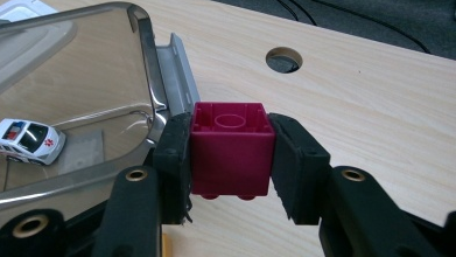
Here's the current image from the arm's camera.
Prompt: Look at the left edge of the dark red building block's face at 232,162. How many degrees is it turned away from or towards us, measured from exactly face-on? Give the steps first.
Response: Normal (right, down, forward): (0.02, 0.40, -0.92)
Result: 2 deg towards us

